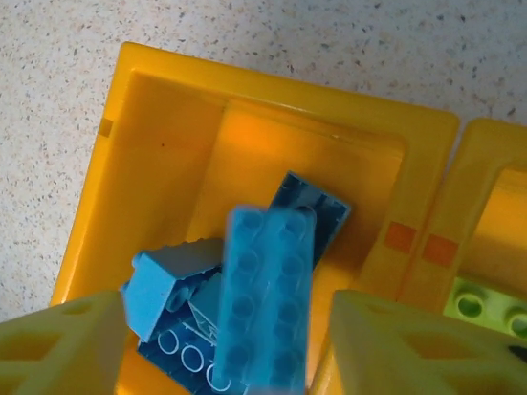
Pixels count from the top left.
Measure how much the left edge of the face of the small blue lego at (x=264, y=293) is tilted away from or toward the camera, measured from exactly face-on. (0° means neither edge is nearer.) 4 degrees away
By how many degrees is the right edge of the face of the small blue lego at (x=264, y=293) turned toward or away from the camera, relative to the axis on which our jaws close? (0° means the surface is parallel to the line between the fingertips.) 10 degrees toward
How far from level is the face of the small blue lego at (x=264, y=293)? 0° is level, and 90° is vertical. 21 degrees
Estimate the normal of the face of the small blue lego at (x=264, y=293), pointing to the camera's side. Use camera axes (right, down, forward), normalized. x=-0.08, y=-0.21, z=-0.98
